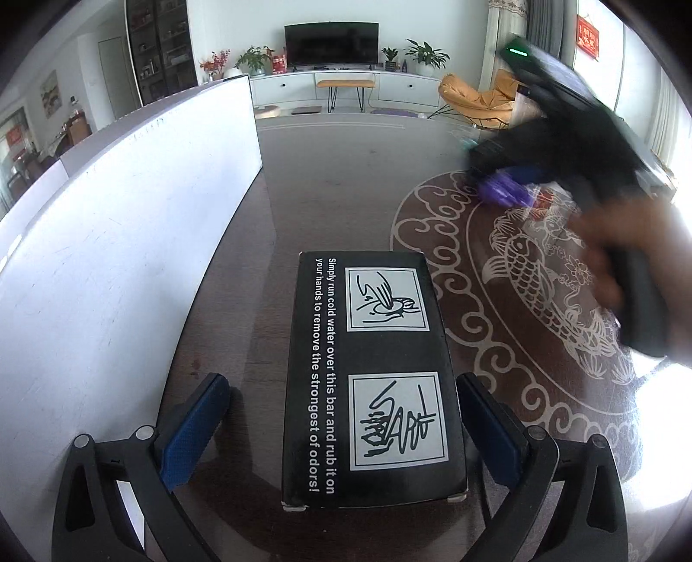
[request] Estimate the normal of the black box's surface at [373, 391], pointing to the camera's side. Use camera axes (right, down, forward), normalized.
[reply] x=0.00, y=-0.64, z=-0.77
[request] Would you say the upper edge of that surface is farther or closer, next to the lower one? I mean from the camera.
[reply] farther
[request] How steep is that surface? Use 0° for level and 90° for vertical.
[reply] 1°
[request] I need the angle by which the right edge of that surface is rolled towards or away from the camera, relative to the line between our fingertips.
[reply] 2° towards
